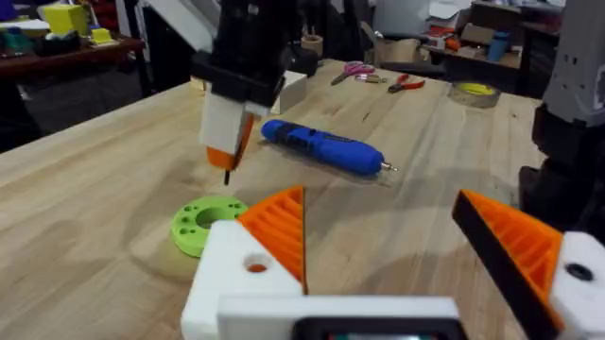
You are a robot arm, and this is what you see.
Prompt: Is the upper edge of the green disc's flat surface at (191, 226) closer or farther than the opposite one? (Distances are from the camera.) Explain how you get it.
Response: Normal (right, down, forward): x=0.06, y=-0.84, z=-0.55
Result: farther

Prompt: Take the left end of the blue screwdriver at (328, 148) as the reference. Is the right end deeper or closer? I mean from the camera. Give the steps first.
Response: Ends: right (396, 171); left (262, 125)
Axis, left to right (right, down, forward): x=0.84, y=0.33, z=-0.44
Result: closer

